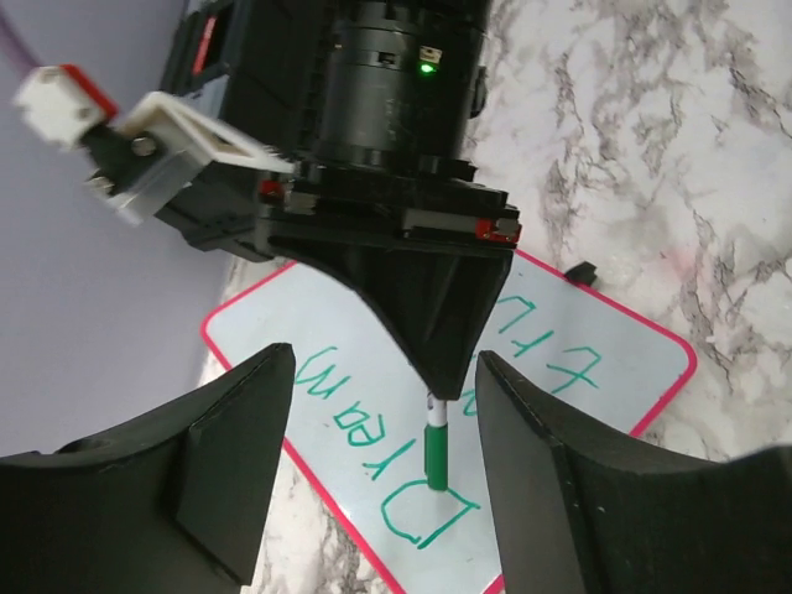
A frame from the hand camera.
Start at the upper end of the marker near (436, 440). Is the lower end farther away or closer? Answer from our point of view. Farther away.
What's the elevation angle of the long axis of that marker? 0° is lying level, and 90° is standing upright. 40°.
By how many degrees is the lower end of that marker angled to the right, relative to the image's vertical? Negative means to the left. 0
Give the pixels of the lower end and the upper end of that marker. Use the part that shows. (436, 490) and (436, 392)
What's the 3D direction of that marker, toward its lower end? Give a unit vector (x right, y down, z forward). (0.03, 0.90, 0.43)
